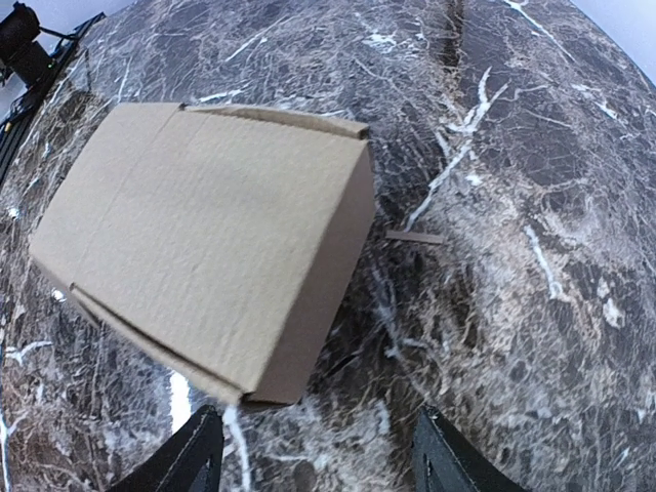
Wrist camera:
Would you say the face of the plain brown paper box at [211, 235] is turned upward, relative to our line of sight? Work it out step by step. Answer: Normal (right, down, forward): [-0.16, -0.39, -0.90]
Result: Yes
